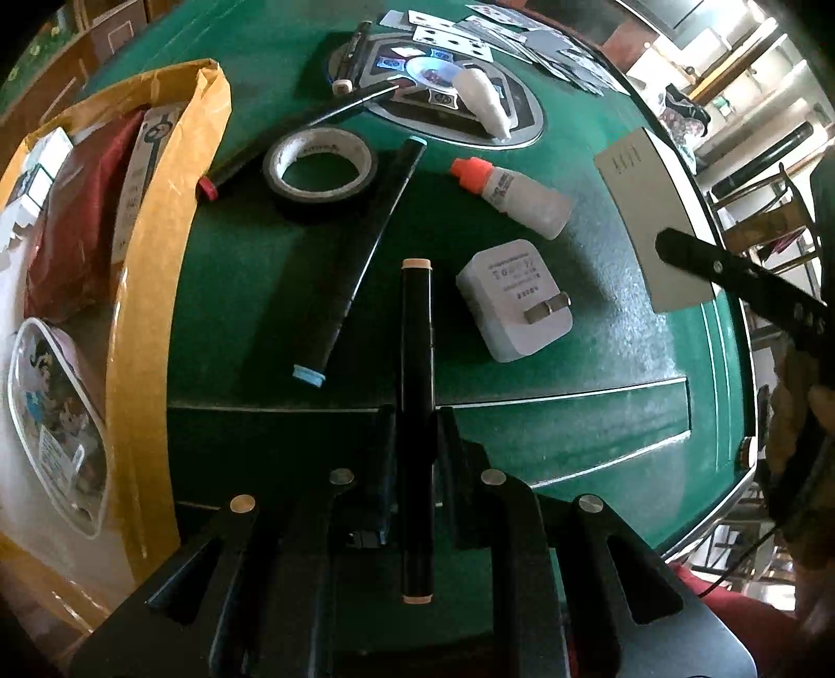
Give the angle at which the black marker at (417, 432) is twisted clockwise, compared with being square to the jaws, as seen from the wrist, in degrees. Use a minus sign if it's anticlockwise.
0
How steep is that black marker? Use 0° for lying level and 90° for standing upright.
0 deg
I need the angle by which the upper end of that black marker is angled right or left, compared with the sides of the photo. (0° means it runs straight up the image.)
0 deg
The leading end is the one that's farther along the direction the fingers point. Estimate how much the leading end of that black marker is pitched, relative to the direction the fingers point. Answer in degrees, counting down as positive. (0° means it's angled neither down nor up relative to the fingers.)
-62
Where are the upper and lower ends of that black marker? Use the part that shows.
(417, 258) and (417, 603)
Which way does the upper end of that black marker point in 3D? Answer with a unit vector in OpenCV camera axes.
x=0.00, y=-0.97, z=0.22
